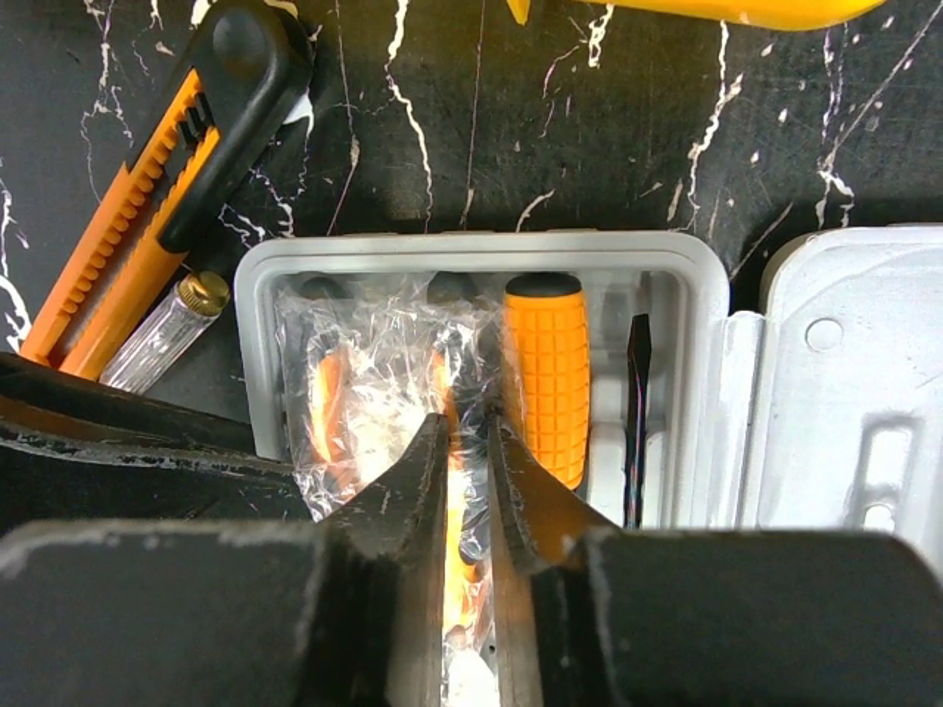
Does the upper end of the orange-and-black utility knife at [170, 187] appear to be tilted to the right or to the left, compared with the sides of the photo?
Right

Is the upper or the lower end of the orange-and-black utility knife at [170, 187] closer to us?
Upper

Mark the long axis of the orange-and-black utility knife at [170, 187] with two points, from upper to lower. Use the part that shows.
[286, 10] and [53, 368]

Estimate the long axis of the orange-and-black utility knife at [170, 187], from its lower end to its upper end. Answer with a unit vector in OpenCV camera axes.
[0.68, -0.61, -0.40]

